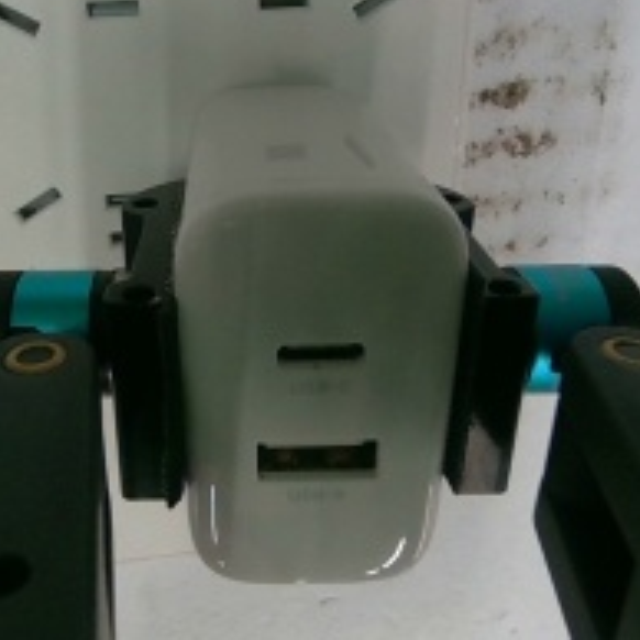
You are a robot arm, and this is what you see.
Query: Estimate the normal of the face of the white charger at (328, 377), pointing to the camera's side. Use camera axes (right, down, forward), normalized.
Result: [0.15, 0.43, -0.89]
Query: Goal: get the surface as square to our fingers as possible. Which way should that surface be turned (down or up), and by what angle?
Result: turn it up by 3°
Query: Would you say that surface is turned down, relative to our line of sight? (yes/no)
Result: yes
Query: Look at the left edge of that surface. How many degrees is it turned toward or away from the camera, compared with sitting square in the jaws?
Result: toward by 1°
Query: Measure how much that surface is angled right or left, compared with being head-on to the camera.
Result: right by 10°
